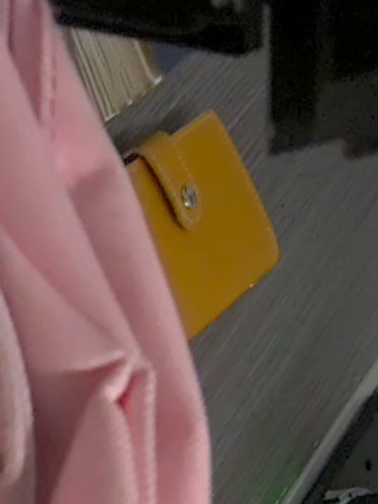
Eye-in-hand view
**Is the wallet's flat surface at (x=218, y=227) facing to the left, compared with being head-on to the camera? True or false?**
False.

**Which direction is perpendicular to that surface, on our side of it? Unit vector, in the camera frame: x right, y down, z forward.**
(0.76, -0.33, -0.56)

